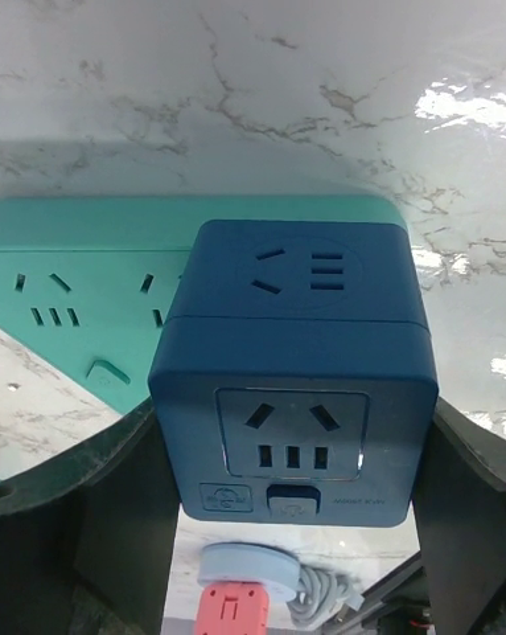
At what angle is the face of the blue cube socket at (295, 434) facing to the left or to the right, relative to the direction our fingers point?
2° left
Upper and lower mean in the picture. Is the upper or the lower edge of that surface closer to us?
upper
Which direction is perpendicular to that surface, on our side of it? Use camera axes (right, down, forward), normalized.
(-0.10, 0.59, -0.80)
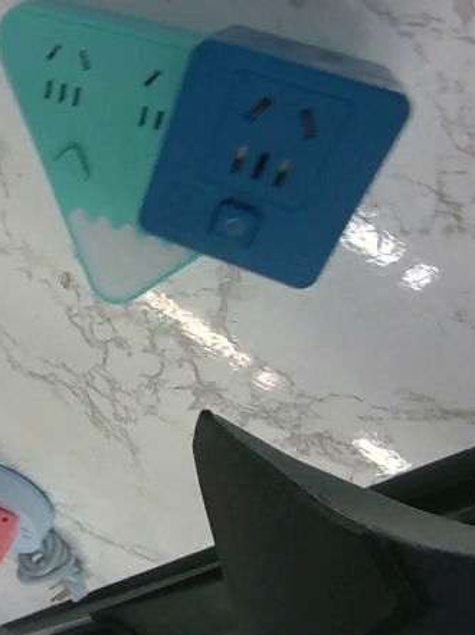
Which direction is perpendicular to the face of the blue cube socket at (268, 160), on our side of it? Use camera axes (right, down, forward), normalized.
(-0.10, 0.46, -0.88)
